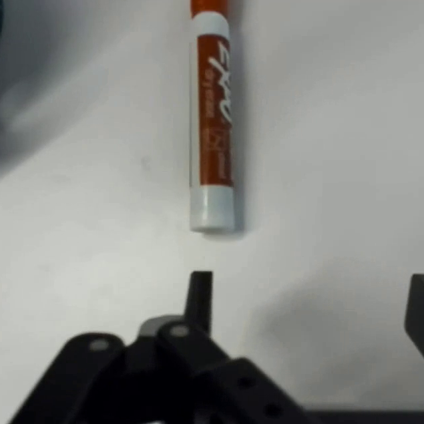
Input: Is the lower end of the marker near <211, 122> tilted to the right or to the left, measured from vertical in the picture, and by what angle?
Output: 0 deg
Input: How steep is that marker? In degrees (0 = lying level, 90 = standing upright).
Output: 0 deg
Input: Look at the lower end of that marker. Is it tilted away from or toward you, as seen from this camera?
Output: toward
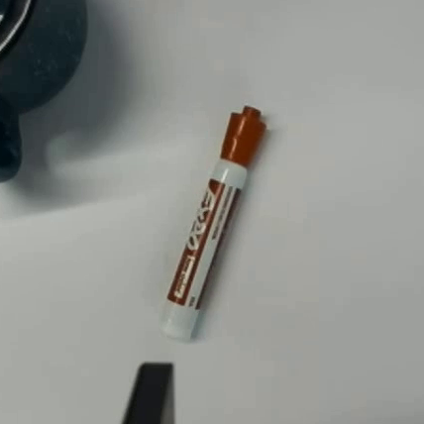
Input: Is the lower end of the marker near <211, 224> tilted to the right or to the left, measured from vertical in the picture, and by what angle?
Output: 21 deg left
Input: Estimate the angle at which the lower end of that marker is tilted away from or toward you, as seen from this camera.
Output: 3 deg away
